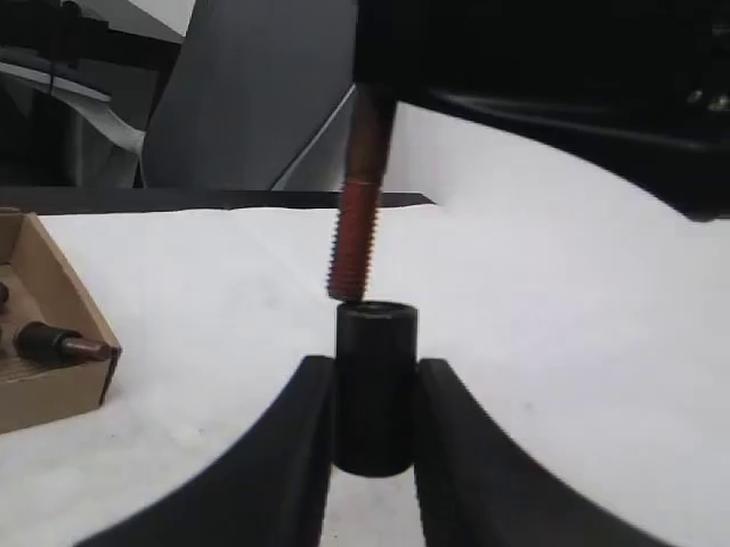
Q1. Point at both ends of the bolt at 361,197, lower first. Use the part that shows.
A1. 344,301 and 378,89

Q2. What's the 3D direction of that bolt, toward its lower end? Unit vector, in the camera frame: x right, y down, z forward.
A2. (-0.16, 0.95, 0.26)

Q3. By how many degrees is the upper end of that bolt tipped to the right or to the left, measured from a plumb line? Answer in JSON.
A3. {"direction": "left", "degrees": 11}

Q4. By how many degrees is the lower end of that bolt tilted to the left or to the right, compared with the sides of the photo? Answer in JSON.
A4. {"direction": "left", "degrees": 9}

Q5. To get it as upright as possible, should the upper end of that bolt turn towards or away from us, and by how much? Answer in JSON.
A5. {"turn": "towards", "degrees": 11}

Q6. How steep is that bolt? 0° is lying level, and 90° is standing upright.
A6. 75°.

